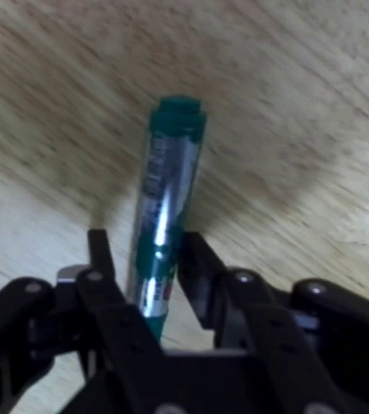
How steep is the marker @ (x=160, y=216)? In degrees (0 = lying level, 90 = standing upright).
0 degrees

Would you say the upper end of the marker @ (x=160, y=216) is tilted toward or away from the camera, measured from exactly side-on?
Toward

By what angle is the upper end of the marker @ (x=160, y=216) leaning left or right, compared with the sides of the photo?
9 degrees right

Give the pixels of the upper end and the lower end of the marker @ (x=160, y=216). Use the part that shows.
(x=180, y=96) and (x=141, y=335)

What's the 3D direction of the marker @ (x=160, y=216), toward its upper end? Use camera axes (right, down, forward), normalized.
x=0.17, y=-0.93, z=-0.33

